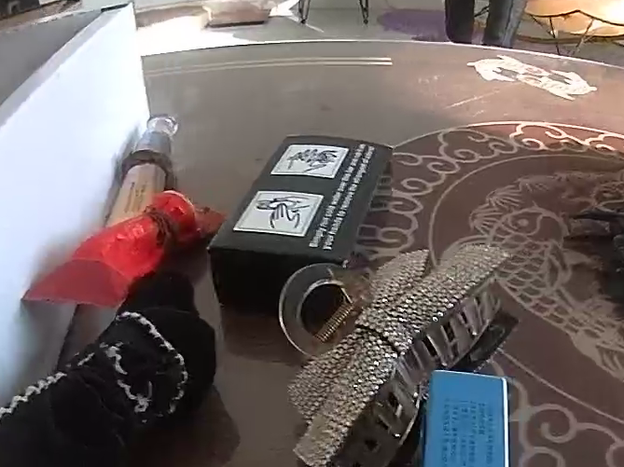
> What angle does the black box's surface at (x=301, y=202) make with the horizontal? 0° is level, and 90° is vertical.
1°
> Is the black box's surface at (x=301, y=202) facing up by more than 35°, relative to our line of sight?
yes
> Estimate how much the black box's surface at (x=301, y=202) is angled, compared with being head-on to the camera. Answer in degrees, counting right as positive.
-5
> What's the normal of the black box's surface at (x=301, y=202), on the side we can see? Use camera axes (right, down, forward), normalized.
x=-0.04, y=-0.81, z=-0.59
